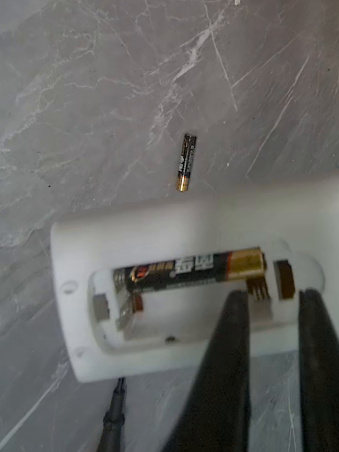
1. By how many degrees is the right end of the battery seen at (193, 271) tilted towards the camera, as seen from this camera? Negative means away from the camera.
18
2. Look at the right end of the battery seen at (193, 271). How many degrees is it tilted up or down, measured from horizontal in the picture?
up by 9 deg
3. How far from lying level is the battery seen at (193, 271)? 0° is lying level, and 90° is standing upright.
33 deg
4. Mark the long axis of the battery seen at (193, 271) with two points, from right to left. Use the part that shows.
(266, 260) and (114, 284)
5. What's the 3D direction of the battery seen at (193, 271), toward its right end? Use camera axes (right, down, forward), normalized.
[0.93, -0.10, -0.34]
